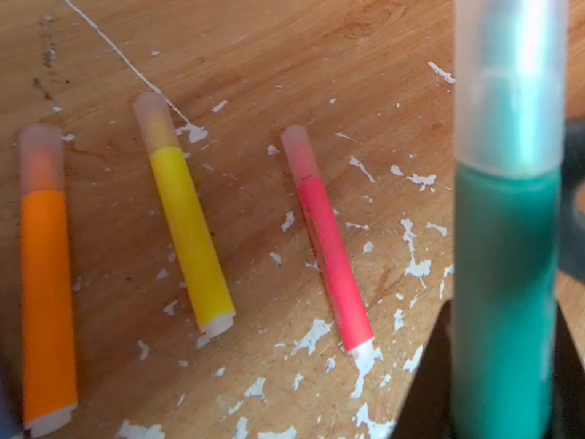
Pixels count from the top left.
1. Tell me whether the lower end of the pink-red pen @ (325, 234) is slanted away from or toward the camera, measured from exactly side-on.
toward
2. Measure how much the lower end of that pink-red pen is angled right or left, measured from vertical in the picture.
right by 18 degrees
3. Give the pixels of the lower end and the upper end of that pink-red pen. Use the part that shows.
(363, 351) and (290, 126)
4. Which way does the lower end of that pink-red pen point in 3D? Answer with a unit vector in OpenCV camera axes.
x=0.32, y=0.91, z=-0.26
